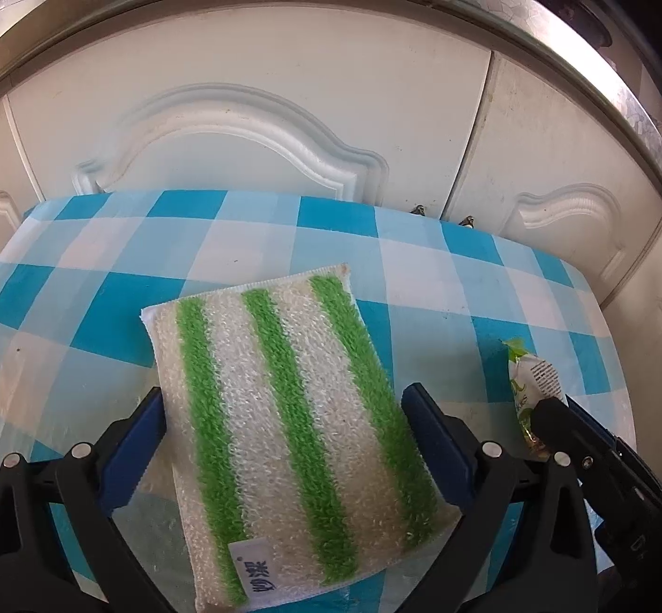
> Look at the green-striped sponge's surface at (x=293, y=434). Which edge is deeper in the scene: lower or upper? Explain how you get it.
Normal (right, down, forward): [0.19, -0.57, -0.80]
Result: the upper edge
